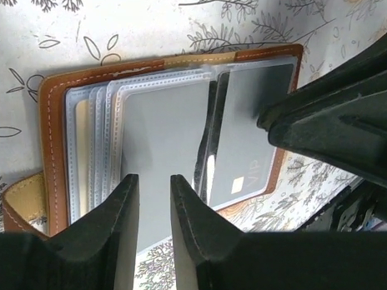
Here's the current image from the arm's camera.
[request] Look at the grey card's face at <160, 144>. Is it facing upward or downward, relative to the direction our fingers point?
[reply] Up
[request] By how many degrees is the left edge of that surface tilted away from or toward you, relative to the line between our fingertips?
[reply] 36 deg toward
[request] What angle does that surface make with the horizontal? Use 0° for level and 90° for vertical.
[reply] 3 deg
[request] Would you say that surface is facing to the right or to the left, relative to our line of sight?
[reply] Right
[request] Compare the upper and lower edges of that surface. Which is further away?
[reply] Lower
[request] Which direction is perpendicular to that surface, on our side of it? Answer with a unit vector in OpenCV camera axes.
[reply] [0.66, 0.37, -0.66]
